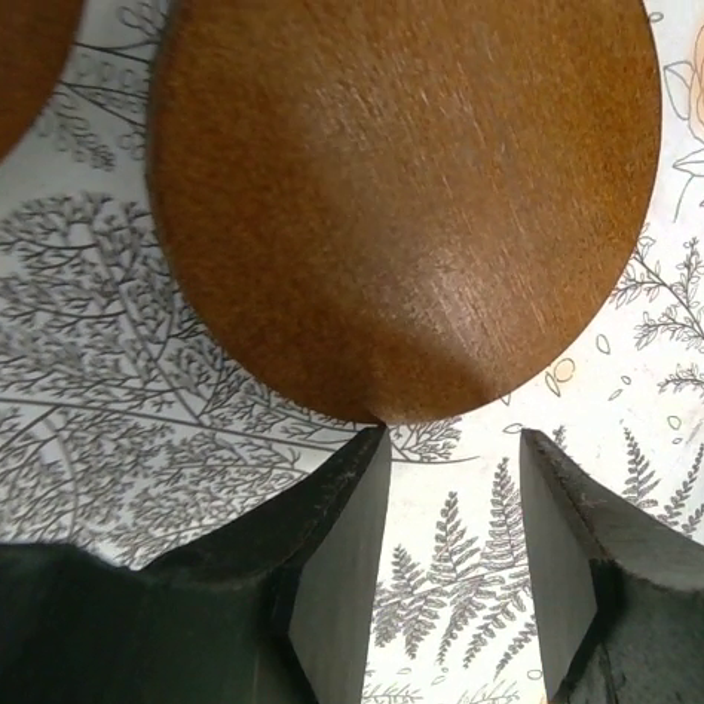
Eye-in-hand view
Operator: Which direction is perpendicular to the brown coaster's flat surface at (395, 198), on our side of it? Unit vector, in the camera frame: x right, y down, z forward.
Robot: [0.33, 0.41, -0.85]
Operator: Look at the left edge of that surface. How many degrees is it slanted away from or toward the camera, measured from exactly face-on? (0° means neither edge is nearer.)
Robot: 23 degrees toward the camera
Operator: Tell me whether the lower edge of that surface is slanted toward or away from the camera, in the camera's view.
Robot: Away from the camera
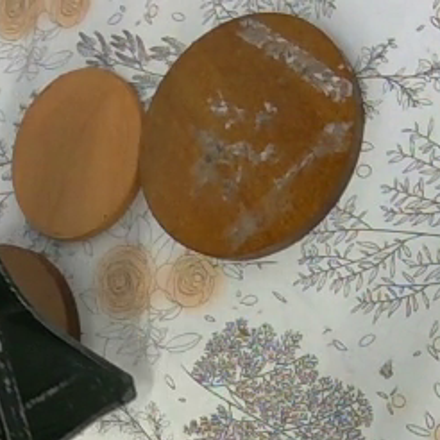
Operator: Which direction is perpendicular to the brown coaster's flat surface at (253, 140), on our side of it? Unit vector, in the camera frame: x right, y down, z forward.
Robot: [-0.47, -0.21, -0.86]
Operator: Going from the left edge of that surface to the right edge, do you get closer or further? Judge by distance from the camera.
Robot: Closer
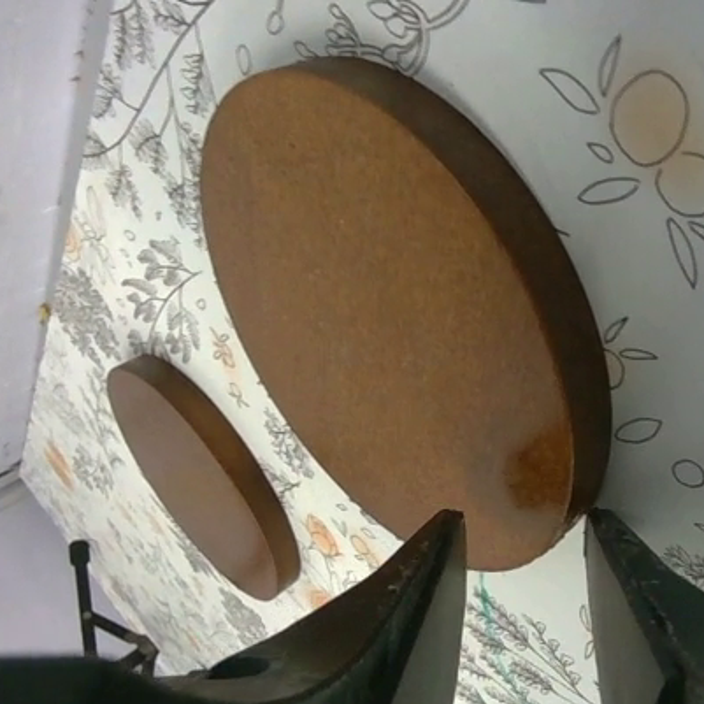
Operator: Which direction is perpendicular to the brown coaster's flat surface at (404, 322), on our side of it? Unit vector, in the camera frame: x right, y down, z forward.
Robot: [-0.77, 0.44, -0.47]
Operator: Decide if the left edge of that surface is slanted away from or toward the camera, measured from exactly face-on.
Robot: Away from the camera
